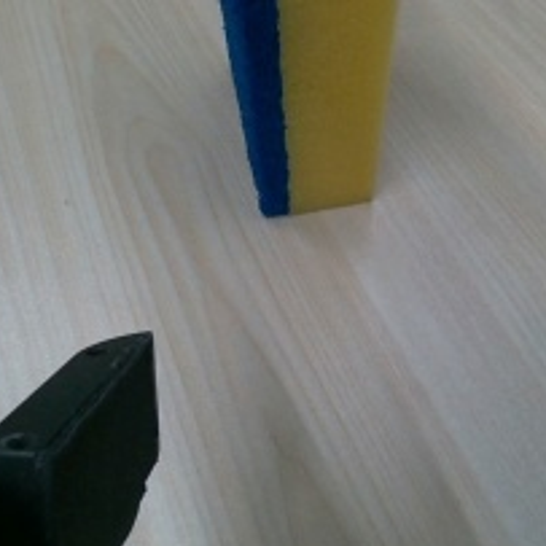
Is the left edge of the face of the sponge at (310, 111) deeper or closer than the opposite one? Closer
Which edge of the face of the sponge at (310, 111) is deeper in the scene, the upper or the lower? Lower
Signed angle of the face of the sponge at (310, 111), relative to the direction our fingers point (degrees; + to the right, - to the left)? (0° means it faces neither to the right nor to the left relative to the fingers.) 13
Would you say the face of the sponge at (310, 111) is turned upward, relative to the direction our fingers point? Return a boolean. False
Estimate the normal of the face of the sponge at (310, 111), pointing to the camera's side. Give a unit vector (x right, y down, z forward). x=0.13, y=0.79, z=-0.60
